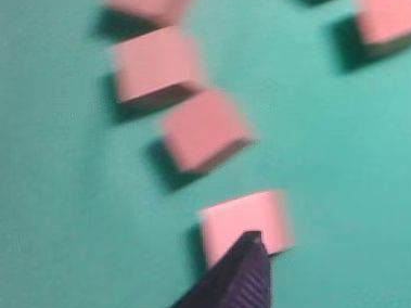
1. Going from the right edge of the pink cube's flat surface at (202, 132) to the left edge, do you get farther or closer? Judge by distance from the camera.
Farther
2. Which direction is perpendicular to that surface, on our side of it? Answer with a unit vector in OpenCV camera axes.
(-0.36, -0.06, -0.93)
